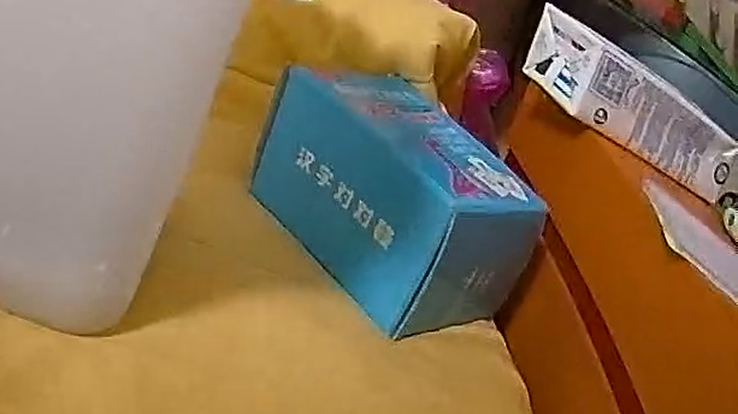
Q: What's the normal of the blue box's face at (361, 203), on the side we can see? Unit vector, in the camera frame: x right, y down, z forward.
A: (-0.58, -0.04, -0.81)
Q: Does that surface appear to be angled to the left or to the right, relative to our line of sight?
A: left
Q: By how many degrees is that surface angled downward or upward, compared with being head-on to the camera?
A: 3° up
